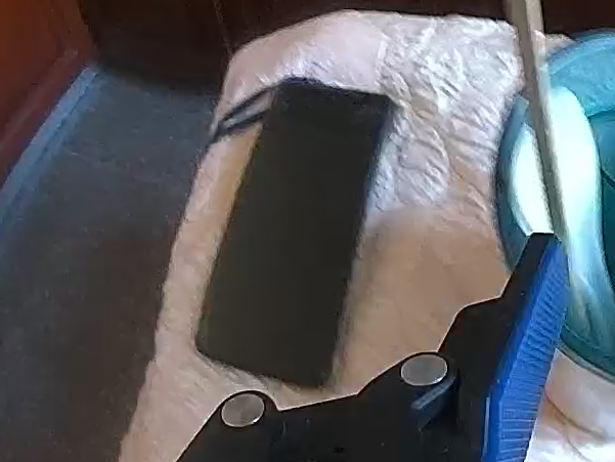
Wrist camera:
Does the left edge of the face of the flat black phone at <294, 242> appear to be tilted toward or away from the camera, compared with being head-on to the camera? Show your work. Normal (right, down, forward): (-0.32, -0.37, -0.88)
Result: away
